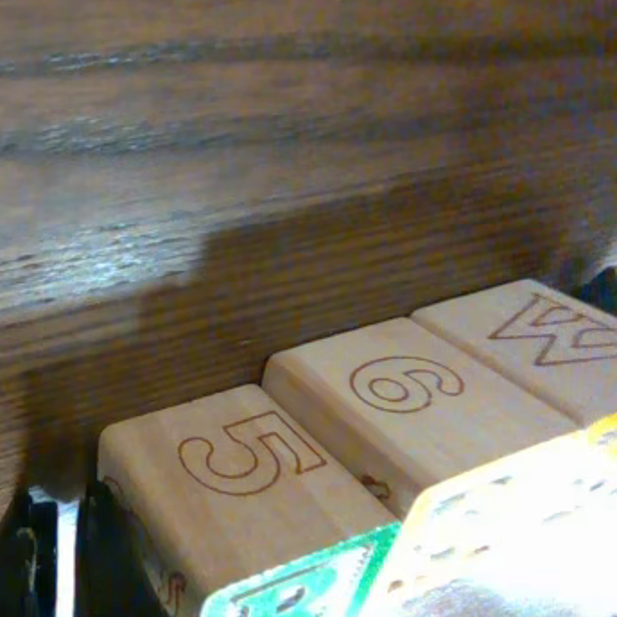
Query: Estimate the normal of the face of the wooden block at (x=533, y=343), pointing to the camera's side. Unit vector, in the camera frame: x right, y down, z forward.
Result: x=0.22, y=-0.81, z=-0.55
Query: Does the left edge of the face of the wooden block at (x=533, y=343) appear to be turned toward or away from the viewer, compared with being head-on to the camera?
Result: toward
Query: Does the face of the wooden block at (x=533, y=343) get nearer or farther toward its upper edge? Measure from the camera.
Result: farther
